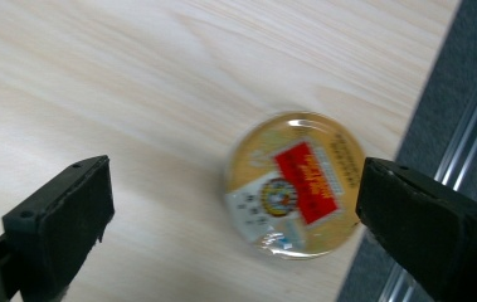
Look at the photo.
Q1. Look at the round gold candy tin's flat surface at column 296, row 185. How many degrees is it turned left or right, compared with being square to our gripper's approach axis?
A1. right by 4°

